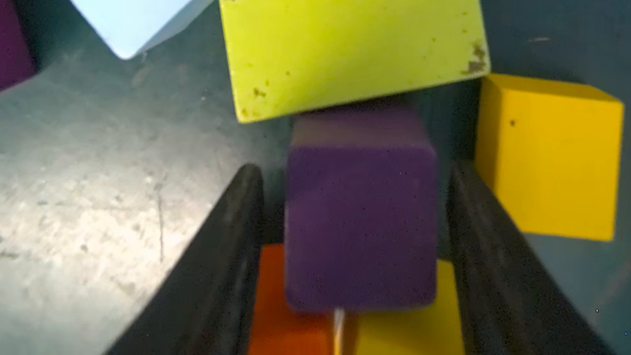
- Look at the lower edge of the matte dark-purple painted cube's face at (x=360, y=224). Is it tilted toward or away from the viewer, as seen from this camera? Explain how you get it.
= Normal (right, down, forward): (-0.01, 0.41, -0.91)
Result: Away.
